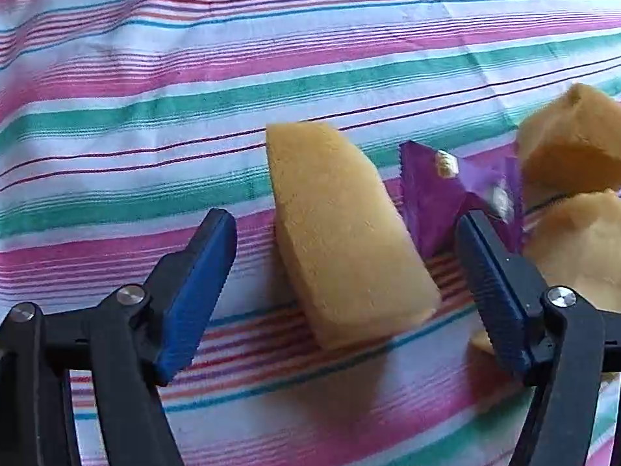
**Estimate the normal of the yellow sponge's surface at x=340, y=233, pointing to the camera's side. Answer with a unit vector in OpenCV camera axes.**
(0.03, -0.28, -0.96)

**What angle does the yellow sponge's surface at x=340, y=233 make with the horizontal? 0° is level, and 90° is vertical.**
6°

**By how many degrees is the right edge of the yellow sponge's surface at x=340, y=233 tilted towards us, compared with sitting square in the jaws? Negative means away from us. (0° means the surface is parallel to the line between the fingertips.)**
-5

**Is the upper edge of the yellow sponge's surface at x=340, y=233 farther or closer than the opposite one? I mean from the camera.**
farther

